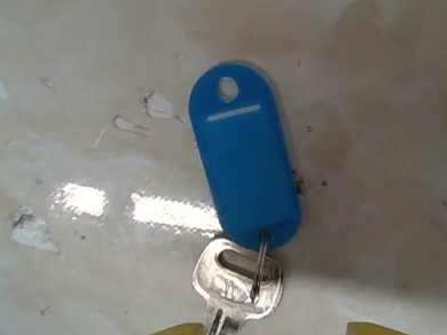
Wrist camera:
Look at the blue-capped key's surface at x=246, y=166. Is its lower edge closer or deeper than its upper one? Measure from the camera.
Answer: deeper
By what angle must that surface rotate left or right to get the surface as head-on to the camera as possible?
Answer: turn it right by 13°
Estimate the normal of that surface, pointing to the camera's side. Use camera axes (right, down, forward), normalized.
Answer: [-0.26, 0.21, -0.94]
